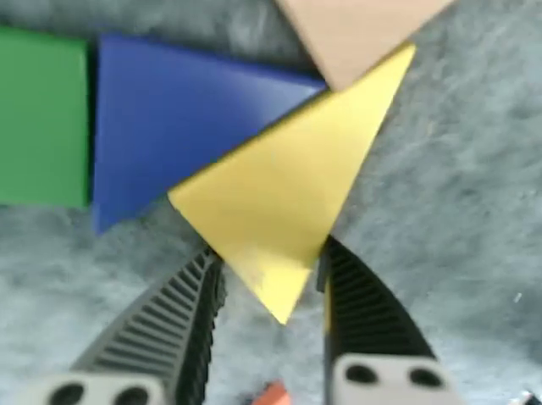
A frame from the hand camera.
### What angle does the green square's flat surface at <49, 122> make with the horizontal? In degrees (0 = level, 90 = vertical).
1 degree

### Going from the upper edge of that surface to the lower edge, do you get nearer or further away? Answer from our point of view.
further away

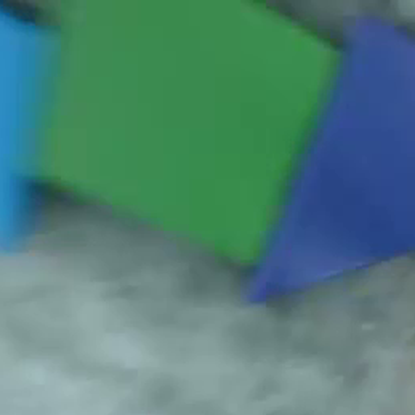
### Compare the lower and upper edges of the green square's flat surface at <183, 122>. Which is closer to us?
upper

